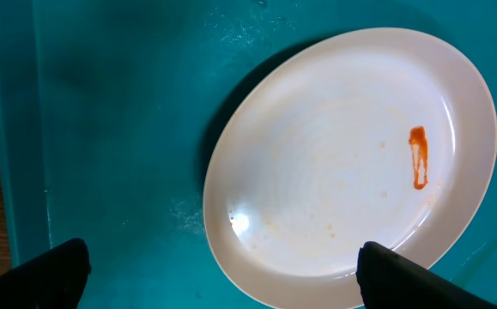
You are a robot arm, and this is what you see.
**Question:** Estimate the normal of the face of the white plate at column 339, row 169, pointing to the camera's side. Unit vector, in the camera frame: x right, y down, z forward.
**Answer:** x=0.23, y=0.34, z=-0.91

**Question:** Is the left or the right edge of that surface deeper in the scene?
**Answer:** right

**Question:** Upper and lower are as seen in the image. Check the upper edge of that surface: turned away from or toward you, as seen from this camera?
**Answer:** toward

